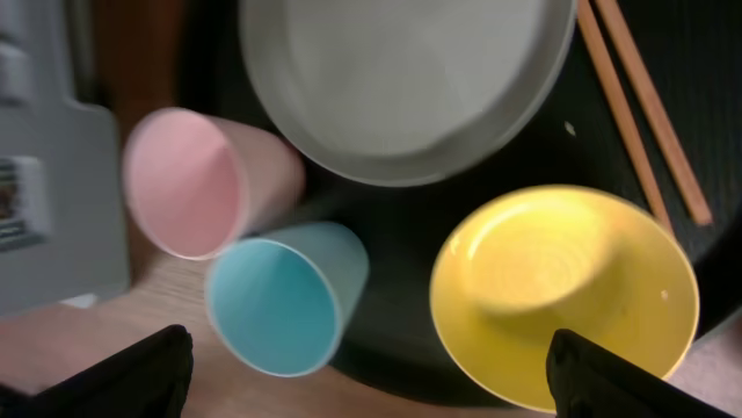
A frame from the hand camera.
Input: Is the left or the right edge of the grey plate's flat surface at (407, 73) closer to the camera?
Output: Right.
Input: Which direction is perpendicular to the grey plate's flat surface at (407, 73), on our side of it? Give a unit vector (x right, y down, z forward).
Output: x=-0.29, y=0.21, z=-0.93
